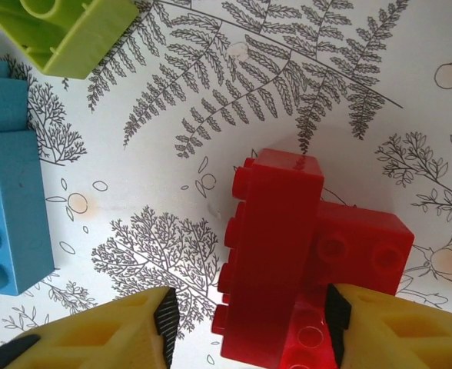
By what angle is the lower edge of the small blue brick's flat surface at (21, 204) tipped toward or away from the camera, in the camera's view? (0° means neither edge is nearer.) Away from the camera by 7°.
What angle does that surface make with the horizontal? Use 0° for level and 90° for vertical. 89°.
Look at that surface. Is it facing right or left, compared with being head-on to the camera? Right.
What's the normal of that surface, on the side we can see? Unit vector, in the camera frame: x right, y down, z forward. [0.97, 0.06, -0.21]
